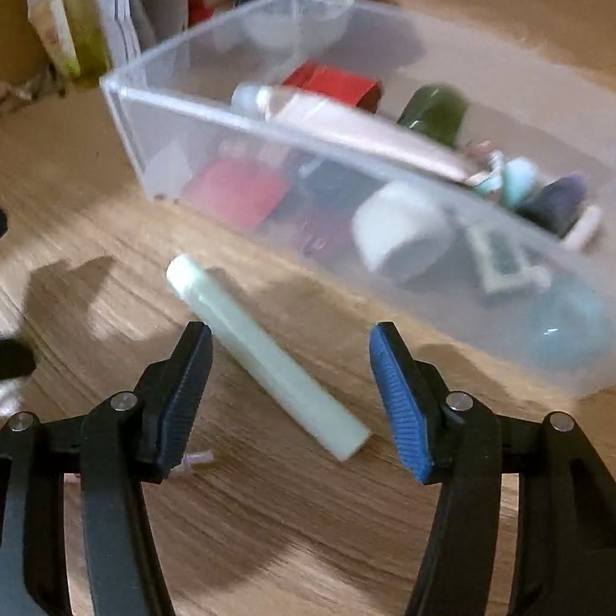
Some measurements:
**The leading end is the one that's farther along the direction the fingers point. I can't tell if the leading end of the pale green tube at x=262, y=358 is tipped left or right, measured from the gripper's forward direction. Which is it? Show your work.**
Ends: upper x=173, y=260; lower x=358, y=449
Axis, lower to upper (right, down, forward): (-0.71, -0.63, 0.33)
Fingers: (-0.05, -0.43, 0.90)
Result: left

